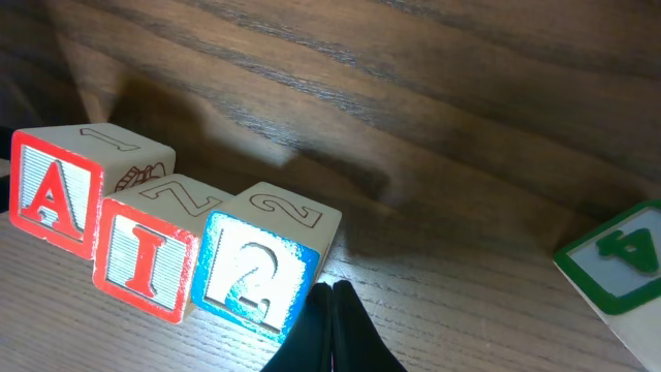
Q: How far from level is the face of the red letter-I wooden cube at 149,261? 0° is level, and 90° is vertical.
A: 2 deg.
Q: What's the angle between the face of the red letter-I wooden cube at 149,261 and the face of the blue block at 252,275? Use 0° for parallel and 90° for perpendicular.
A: 2 deg.
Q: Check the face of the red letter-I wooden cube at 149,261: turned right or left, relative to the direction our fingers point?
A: Left.
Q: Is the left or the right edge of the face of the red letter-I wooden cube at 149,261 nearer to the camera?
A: Right.
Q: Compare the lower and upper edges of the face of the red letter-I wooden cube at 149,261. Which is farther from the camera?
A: Lower.
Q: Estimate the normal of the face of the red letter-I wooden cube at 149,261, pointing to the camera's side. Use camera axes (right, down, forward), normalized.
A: [-0.17, 0.25, -0.95]
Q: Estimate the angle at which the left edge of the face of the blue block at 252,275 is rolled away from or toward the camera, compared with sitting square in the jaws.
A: Away by 9 deg.
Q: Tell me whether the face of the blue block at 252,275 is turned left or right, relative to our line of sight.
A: Left.
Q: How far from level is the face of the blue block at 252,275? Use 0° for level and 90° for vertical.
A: 3 deg.
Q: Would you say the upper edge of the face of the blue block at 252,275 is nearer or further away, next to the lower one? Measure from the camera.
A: Nearer.
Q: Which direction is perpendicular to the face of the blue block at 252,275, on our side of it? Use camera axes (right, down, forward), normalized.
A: [-0.16, 0.22, -0.96]
